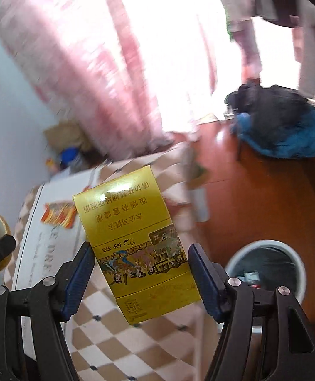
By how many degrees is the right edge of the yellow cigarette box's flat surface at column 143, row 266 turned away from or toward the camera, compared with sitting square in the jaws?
Away by 1°
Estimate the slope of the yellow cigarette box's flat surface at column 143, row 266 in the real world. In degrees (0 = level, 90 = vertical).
33°
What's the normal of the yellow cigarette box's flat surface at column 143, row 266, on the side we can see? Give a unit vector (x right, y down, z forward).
[0.10, -0.16, -0.98]
